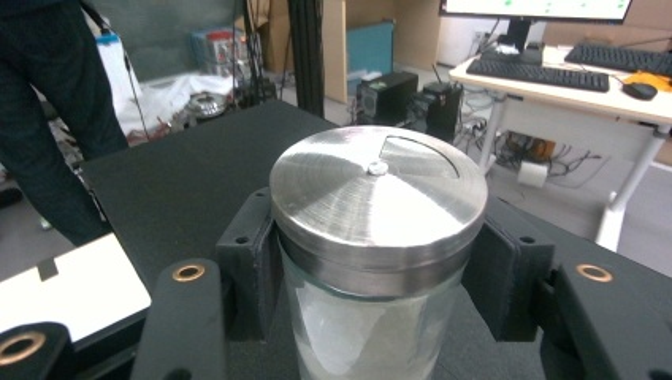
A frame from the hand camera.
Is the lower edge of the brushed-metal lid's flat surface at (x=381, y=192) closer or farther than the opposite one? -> Closer.
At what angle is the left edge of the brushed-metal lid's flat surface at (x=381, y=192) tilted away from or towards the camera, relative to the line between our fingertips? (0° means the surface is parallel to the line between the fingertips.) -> 2 degrees away from the camera.
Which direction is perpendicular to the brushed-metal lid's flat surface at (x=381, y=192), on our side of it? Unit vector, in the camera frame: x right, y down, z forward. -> [-0.03, -0.80, -0.60]
